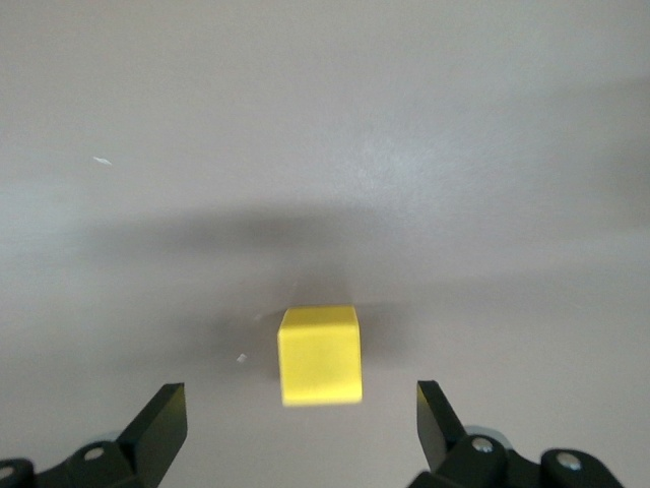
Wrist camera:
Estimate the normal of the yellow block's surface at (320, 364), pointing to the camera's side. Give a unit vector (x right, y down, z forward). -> [-0.04, 0.05, -1.00]
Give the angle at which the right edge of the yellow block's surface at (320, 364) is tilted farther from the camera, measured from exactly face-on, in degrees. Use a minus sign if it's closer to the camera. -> -3
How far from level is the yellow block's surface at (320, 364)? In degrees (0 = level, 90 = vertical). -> 4°
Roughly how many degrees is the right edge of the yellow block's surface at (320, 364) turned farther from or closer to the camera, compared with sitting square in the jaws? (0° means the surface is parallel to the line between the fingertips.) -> closer to the camera by 3°
